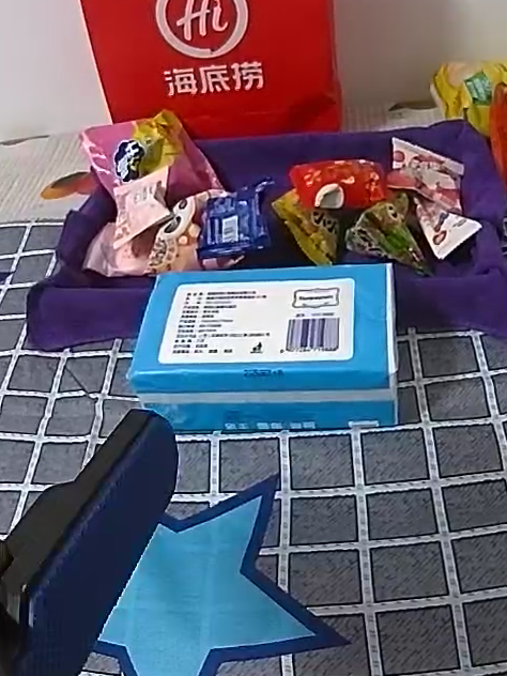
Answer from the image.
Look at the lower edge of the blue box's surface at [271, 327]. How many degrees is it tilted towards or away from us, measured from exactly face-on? towards by 41°
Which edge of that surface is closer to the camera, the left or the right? right
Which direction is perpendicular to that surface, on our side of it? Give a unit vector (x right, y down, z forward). [-0.19, -0.64, -0.74]
